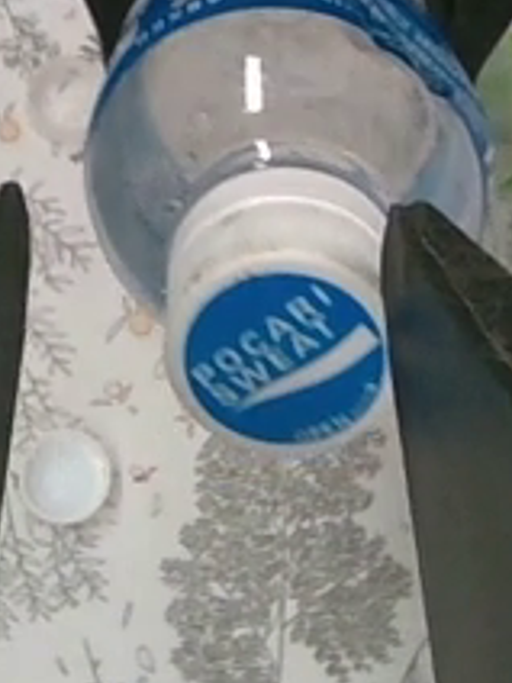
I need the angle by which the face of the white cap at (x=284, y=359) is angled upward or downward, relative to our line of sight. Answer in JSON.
{"direction": "down", "degrees": 31}

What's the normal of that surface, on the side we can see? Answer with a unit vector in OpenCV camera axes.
x=-0.01, y=0.51, z=-0.86

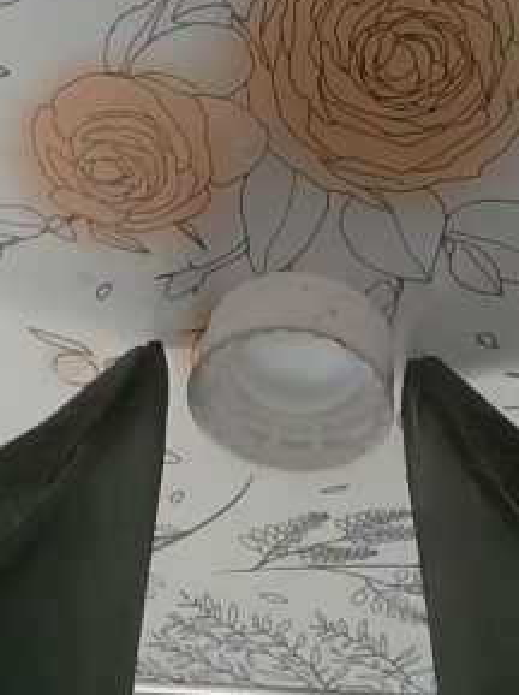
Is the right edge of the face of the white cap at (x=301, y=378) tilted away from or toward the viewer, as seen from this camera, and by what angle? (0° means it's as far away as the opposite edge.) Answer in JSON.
{"direction": "toward", "degrees": 3}

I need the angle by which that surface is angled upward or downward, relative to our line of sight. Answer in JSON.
{"direction": "down", "degrees": 34}

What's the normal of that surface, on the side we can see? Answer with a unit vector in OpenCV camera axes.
x=-0.08, y=0.53, z=-0.85

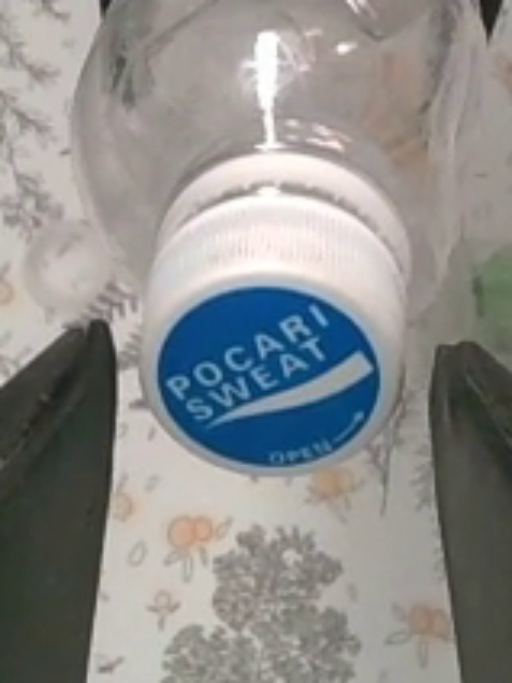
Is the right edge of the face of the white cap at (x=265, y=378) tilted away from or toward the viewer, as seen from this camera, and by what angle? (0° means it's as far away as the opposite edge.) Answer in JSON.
{"direction": "toward", "degrees": 3}

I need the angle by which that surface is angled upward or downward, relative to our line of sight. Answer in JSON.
{"direction": "down", "degrees": 40}

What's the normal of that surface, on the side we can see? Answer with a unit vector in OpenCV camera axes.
x=-0.04, y=0.62, z=-0.78

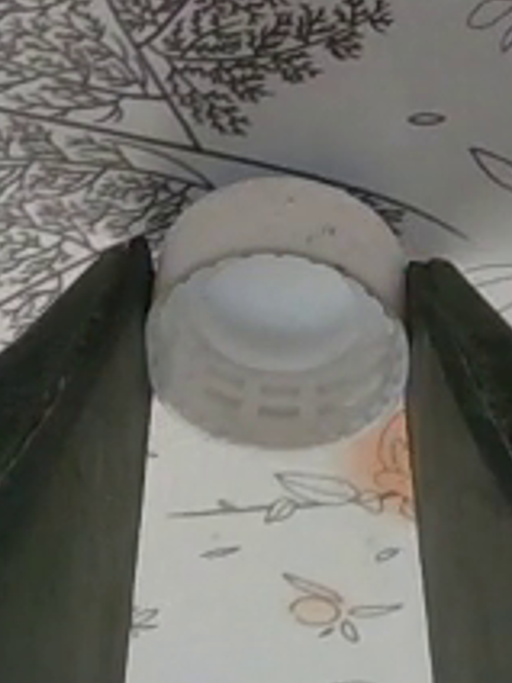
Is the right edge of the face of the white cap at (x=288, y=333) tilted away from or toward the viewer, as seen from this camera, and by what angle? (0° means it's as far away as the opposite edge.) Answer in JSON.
{"direction": "none", "degrees": 0}

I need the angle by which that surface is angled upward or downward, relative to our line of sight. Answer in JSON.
{"direction": "down", "degrees": 20}

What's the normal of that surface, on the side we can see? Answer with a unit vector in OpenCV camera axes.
x=-0.02, y=0.34, z=-0.94

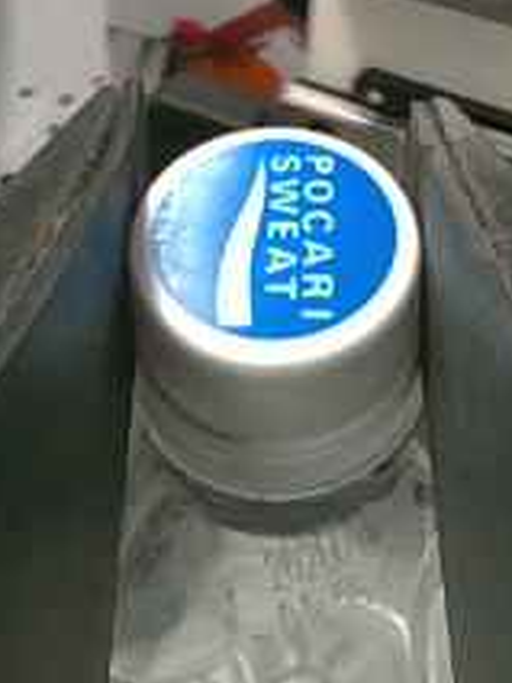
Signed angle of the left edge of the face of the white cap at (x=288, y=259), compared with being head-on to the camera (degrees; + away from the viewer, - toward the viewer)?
-2

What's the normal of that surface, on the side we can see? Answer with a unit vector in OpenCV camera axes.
x=0.02, y=-0.55, z=-0.84

